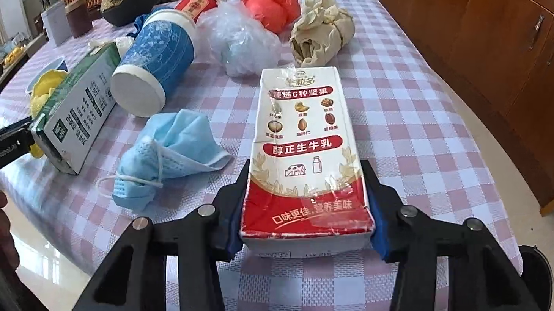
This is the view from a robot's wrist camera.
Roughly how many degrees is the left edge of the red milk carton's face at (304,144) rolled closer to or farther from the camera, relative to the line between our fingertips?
farther by 2°
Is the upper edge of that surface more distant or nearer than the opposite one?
more distant
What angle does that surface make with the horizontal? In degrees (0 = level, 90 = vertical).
3°
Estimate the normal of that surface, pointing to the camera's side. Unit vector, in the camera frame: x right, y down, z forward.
(-0.13, -0.56, -0.82)
